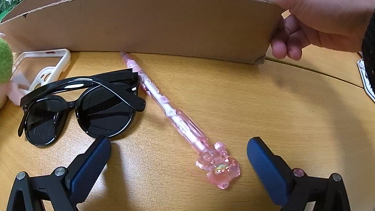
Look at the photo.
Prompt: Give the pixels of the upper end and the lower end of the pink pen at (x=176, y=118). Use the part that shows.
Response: (x=121, y=51) and (x=234, y=181)

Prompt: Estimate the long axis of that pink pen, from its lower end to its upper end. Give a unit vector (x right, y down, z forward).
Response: (-0.65, -0.70, 0.31)

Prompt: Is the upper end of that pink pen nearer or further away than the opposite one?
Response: Further away.

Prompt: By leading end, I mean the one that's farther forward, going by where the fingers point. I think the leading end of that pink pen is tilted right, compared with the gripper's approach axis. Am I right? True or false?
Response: False.

